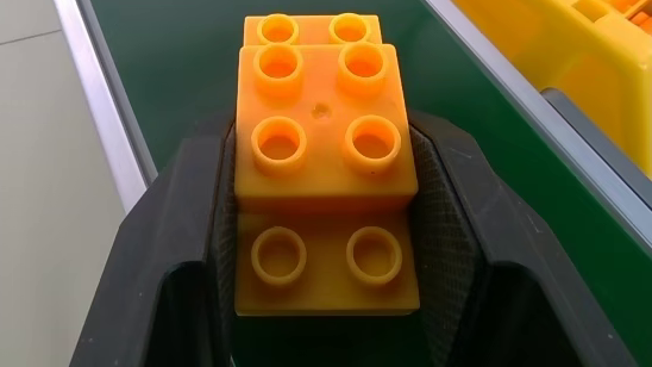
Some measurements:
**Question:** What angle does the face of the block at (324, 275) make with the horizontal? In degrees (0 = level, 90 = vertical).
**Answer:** 11 degrees

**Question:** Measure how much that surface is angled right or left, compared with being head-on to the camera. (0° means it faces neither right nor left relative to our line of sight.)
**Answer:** right by 4 degrees

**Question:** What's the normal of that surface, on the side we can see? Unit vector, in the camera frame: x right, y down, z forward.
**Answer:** x=0.07, y=-0.19, z=-0.98

